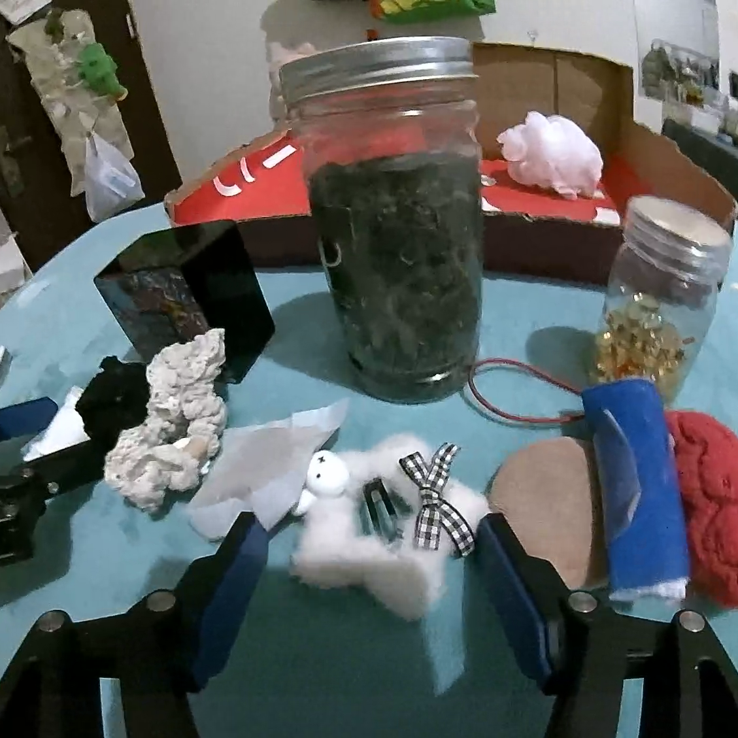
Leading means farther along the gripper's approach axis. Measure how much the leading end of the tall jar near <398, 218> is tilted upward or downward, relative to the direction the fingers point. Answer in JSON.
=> {"direction": "down", "degrees": 55}
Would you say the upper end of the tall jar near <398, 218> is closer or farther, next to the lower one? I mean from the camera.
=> Closer.
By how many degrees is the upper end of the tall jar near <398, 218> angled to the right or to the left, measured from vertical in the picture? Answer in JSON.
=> {"direction": "left", "degrees": 6}
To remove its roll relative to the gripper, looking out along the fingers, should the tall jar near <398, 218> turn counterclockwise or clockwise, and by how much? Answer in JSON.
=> {"turn": "CW", "degrees": 9}
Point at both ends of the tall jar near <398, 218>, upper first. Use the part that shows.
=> <376, 39> and <412, 403>
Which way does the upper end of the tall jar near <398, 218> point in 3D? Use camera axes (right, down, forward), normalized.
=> [-0.12, -0.73, -0.68]
